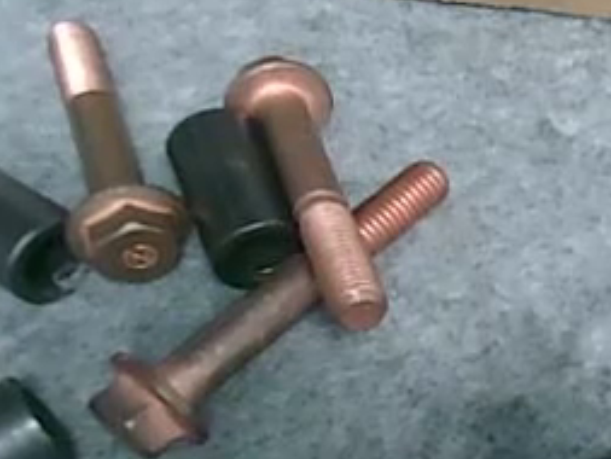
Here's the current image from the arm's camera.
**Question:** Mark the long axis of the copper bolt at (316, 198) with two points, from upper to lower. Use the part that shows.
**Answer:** (268, 58) and (361, 330)

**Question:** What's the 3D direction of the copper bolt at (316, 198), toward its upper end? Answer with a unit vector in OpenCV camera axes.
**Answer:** [-0.18, -0.63, 0.76]

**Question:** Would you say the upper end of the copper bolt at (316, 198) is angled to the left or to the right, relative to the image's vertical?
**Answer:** Left

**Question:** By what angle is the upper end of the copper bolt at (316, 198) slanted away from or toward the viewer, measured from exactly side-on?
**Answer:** 51° away

